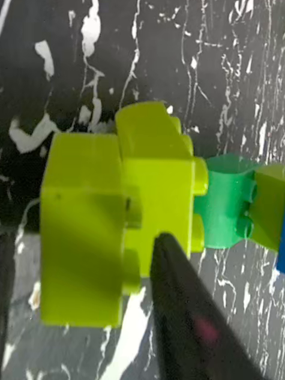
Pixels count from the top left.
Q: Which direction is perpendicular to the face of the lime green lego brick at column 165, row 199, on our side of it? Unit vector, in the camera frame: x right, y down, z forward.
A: [0.12, 0.38, -0.92]
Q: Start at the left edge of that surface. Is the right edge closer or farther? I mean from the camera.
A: Farther
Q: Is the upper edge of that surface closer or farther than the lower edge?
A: Closer
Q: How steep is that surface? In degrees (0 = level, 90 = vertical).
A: 47 degrees
